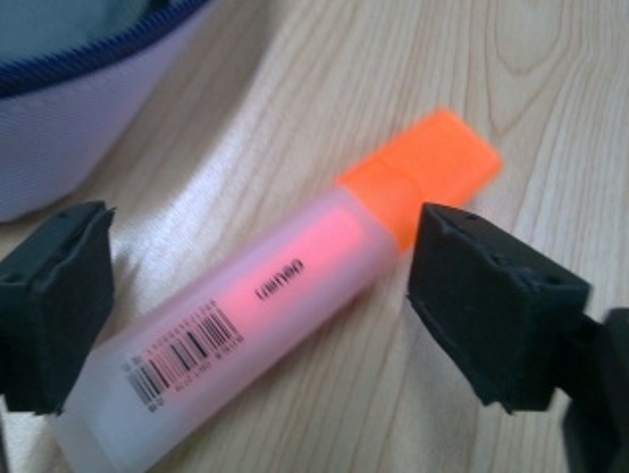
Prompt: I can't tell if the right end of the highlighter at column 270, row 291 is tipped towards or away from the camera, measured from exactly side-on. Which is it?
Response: Away.

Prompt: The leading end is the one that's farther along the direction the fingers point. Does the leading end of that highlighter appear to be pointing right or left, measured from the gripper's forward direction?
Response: Right.

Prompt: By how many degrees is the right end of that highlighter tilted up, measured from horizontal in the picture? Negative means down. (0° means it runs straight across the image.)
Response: 39

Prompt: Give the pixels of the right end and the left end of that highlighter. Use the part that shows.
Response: column 470, row 126 and column 66, row 458

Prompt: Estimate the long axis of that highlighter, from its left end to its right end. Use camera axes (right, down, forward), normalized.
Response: [0.70, -0.57, 0.42]

